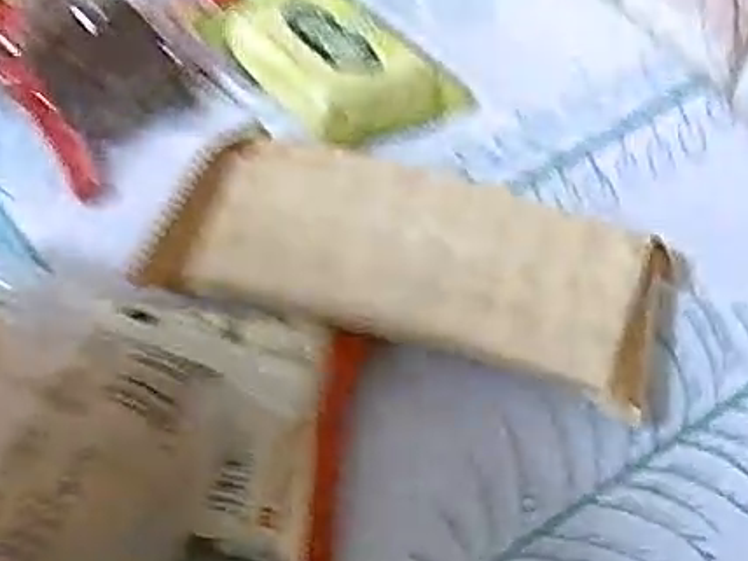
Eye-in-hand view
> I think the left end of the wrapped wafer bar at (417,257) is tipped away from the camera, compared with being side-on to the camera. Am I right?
Yes.
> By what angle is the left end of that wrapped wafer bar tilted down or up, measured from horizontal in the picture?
Up by 15 degrees.
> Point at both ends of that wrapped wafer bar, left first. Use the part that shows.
(163,198) and (665,336)
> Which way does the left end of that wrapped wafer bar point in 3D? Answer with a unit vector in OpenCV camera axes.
[-0.95, -0.25, 0.21]
